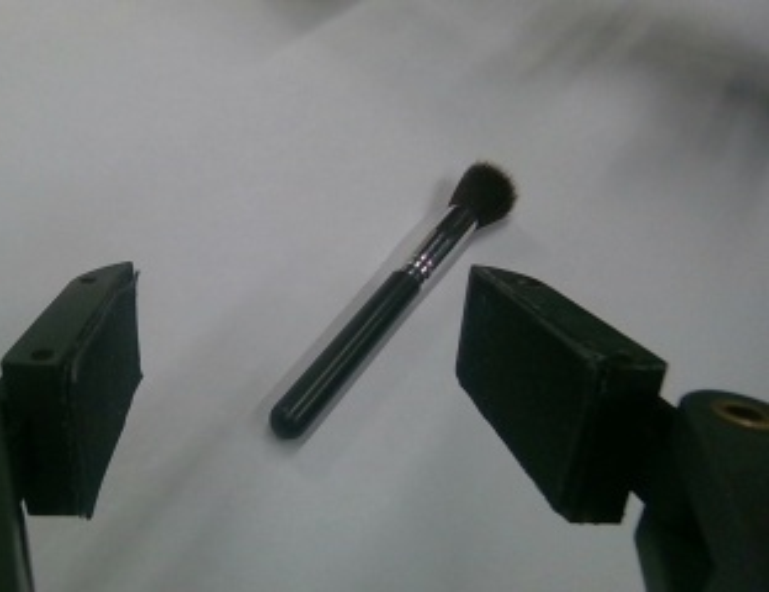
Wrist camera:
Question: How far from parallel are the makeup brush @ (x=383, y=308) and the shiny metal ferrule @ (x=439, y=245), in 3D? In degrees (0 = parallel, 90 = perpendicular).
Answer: 2°

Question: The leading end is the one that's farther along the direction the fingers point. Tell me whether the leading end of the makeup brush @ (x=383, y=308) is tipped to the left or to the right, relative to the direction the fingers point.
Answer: To the right

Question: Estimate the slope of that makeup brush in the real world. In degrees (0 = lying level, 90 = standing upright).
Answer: 1°

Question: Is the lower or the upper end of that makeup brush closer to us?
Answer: The lower end

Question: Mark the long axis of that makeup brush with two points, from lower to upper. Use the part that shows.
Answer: (x=274, y=432) and (x=502, y=172)

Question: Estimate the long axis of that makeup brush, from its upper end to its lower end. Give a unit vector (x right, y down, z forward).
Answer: x=-0.50, y=0.58, z=-0.64

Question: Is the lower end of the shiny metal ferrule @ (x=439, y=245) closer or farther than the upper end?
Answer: Closer

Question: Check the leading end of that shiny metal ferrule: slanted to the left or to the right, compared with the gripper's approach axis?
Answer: To the right

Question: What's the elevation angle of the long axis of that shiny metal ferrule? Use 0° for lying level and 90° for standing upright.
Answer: 3°

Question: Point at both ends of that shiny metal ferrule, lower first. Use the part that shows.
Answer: (x=411, y=278) and (x=469, y=210)

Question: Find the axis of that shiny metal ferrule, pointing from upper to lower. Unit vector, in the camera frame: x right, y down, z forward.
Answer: x=-0.52, y=0.60, z=-0.61

